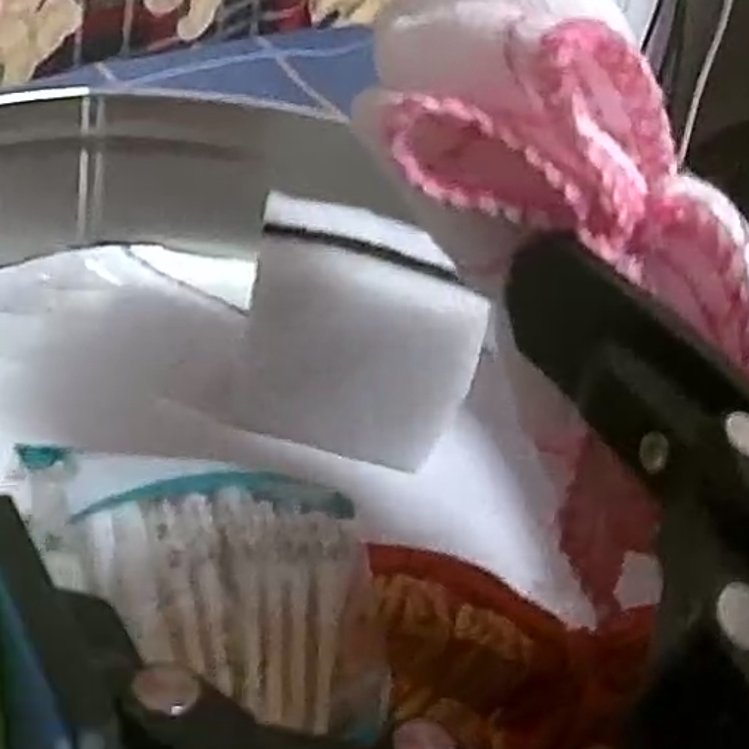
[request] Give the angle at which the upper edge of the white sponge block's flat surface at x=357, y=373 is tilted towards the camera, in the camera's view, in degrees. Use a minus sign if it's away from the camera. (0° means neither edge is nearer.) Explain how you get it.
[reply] Normal (right, down, forward): x=-0.02, y=0.66, z=-0.75
Result: 42
